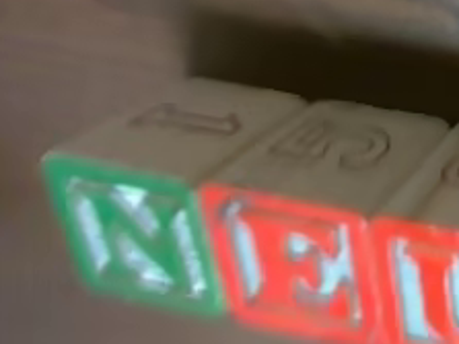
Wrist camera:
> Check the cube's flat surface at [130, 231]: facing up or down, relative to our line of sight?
Down
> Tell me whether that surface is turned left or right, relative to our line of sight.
Left
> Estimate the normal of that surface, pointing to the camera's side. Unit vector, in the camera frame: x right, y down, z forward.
(-0.63, 0.47, -0.61)
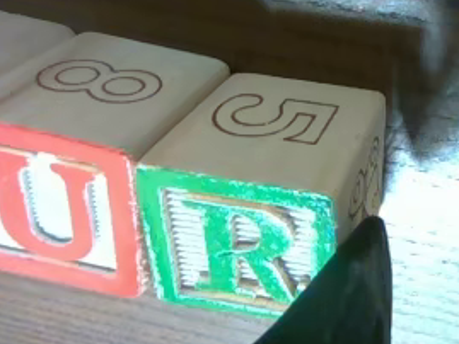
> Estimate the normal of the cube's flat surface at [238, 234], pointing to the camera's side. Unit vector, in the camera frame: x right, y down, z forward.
(-0.42, 0.56, -0.71)
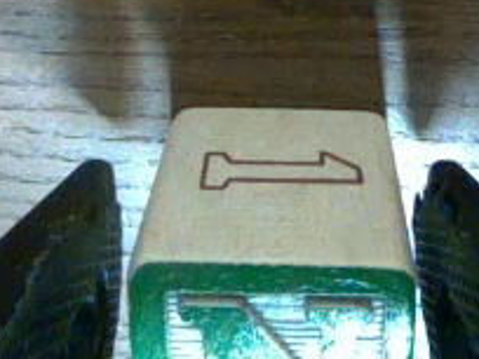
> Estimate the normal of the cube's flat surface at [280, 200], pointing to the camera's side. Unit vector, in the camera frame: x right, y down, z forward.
(-0.02, -0.77, -0.63)
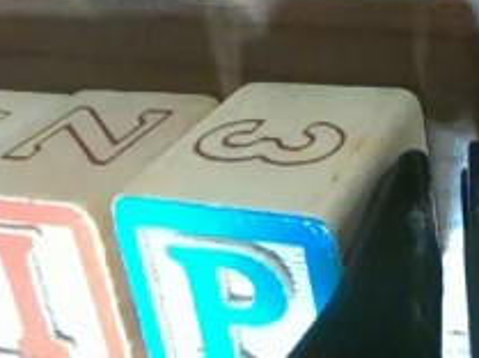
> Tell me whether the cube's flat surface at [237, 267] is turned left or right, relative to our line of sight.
Left
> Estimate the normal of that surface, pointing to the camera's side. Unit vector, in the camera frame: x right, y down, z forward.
(-0.45, 0.52, -0.72)
